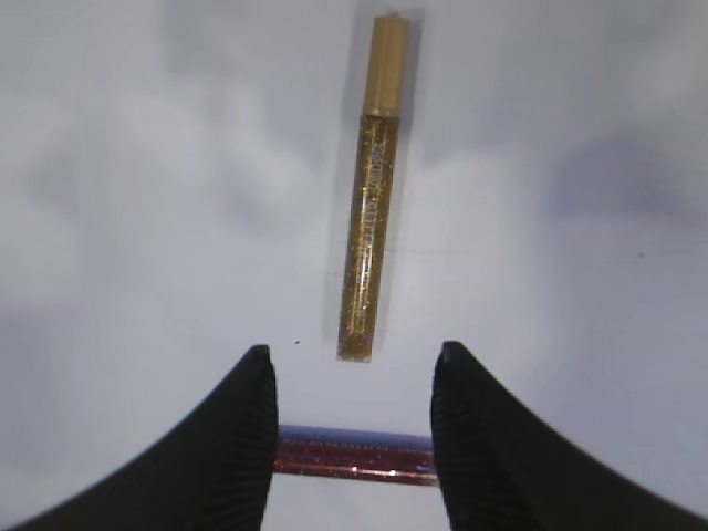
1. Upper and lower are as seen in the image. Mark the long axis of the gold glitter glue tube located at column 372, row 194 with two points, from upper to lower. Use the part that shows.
column 392, row 15 and column 354, row 361
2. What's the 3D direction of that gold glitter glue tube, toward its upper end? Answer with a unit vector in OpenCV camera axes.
x=0.10, y=-0.95, z=-0.30
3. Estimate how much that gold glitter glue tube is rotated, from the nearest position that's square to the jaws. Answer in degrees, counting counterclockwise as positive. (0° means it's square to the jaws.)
-6
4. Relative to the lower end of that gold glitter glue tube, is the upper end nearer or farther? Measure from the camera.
Nearer
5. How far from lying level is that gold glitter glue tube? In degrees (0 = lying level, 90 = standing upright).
2 degrees
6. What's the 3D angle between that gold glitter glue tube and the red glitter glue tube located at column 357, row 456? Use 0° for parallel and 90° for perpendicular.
87 degrees
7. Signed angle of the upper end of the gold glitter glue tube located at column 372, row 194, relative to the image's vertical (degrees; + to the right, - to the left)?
6
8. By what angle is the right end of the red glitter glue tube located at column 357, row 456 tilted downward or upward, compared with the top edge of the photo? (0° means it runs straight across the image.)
Down by 5 degrees
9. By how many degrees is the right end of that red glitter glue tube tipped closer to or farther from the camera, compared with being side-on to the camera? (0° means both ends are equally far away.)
Closer by 2 degrees
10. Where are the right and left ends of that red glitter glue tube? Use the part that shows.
column 437, row 463 and column 277, row 449
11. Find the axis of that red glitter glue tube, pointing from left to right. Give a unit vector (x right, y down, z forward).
x=1.00, y=0.07, z=-0.06
